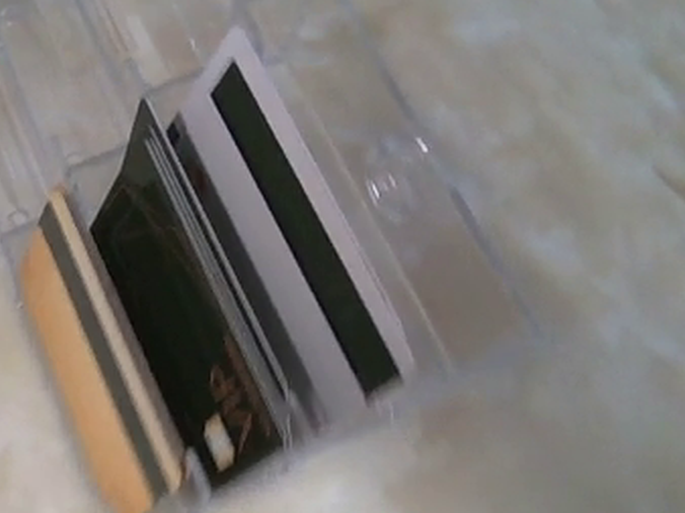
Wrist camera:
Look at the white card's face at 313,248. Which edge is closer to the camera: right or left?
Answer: right
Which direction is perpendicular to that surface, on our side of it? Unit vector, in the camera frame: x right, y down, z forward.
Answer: [-0.62, 0.02, -0.78]
